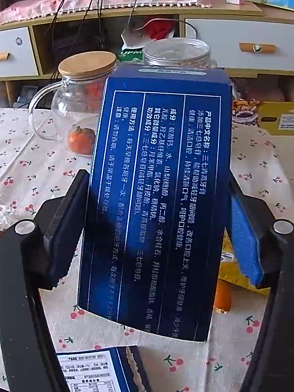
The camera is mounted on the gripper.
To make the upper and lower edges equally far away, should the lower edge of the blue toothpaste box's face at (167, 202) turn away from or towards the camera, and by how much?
turn it 2° towards the camera
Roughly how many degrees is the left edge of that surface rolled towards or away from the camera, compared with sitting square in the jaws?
8° away
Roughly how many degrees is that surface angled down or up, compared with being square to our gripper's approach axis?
33° up
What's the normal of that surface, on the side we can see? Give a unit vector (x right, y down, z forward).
x=-0.16, y=0.00, z=-0.99
